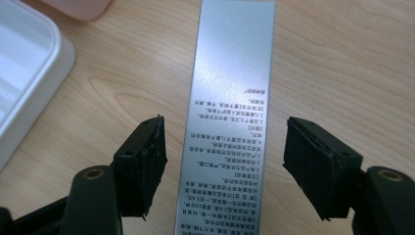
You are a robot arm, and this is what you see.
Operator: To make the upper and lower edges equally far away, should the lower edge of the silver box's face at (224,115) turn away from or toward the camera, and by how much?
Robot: Turn it away from the camera by 7 degrees.
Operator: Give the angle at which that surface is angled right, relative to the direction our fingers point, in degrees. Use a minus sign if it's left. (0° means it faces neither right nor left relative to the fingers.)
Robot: -4
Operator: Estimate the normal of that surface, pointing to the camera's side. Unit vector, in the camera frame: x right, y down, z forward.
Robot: x=-0.06, y=-0.12, z=-0.99
